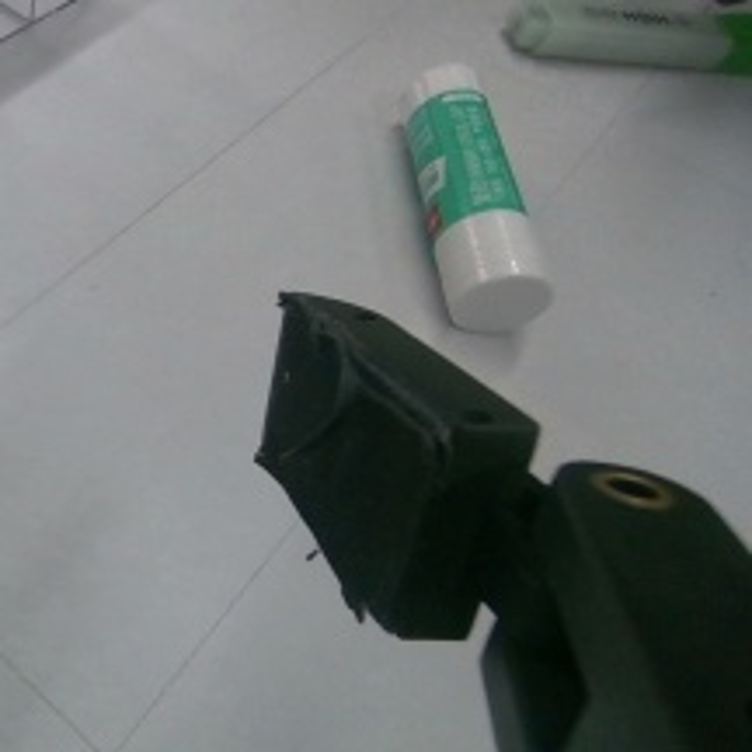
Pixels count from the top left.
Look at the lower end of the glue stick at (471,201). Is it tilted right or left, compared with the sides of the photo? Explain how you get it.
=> Ends: lower (506,330); upper (435,68)
Result: Right.
